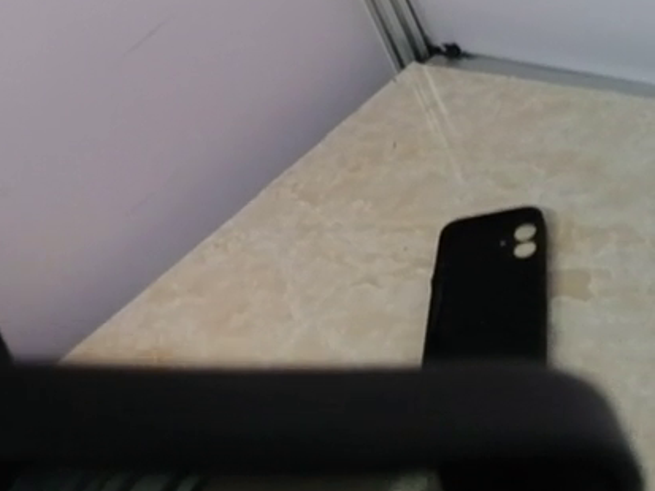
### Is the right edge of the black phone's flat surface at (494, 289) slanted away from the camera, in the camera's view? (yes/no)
No

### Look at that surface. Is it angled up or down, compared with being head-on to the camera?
Up

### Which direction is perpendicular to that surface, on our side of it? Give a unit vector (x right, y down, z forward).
[-0.37, -0.72, -0.58]

